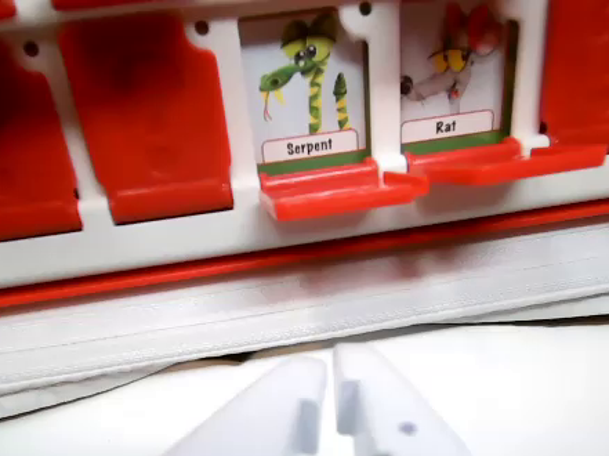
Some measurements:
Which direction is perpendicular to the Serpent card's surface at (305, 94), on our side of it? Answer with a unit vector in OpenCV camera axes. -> x=0.18, y=0.26, z=-0.95
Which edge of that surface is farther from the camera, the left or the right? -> right
